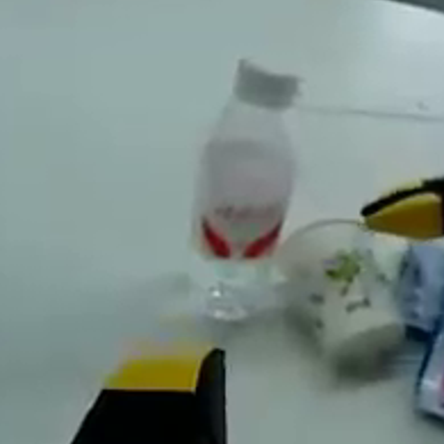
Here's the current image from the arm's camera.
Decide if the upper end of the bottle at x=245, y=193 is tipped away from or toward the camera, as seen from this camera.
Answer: Toward
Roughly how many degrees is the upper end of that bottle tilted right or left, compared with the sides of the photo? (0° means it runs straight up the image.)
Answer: Right by 8 deg
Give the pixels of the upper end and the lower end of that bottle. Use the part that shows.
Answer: x=268, y=66 and x=231, y=321
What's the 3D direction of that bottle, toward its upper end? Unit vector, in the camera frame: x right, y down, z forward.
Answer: [0.10, -0.82, -0.56]
